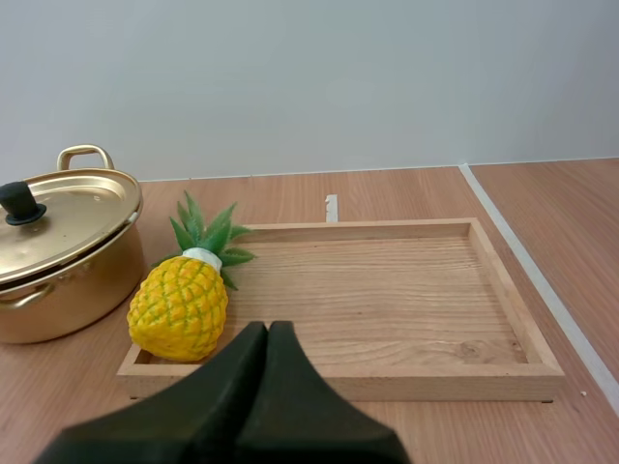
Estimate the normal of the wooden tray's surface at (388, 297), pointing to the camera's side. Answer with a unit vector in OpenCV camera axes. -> (-0.08, -0.81, -0.59)
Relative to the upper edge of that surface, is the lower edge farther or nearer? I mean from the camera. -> nearer
